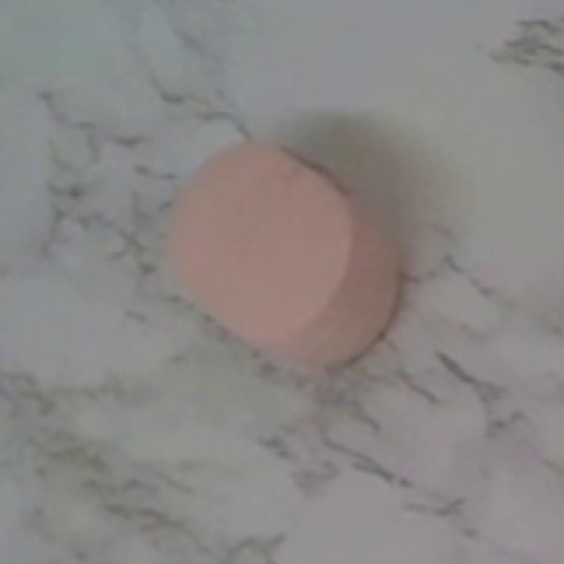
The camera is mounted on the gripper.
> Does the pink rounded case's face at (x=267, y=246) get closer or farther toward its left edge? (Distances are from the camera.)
Farther
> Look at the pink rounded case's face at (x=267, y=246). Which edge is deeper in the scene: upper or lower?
The upper edge
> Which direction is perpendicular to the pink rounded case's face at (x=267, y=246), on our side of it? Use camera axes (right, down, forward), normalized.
x=-0.62, y=-0.35, z=-0.70
